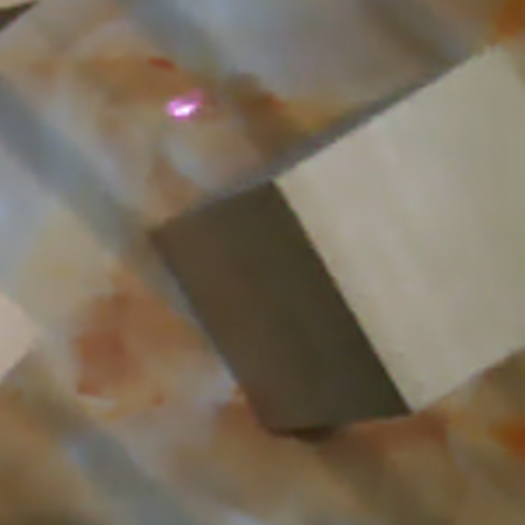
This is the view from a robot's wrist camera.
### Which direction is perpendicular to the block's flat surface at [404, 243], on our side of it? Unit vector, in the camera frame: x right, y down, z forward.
x=0.47, y=-0.15, z=-0.87

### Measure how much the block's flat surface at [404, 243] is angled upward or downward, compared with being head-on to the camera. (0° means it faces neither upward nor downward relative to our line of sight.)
Up by 10°.

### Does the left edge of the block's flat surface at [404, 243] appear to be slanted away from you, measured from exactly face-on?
No.

